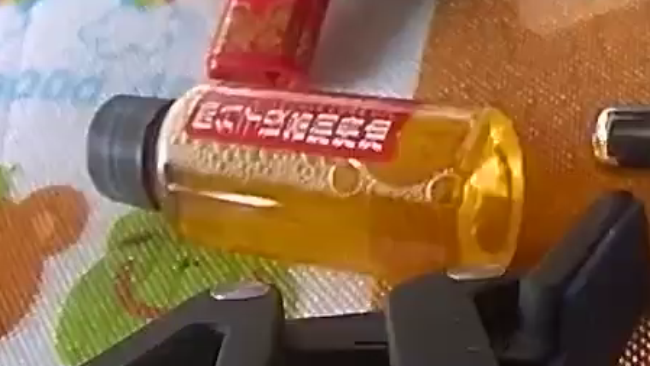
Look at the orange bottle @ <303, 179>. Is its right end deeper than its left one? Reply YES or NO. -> NO
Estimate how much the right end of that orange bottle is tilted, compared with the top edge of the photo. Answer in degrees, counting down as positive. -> 7
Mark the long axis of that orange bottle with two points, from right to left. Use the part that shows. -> <523, 203> and <86, 146>
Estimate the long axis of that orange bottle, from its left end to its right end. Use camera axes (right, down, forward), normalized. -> (0.91, 0.09, -0.40)
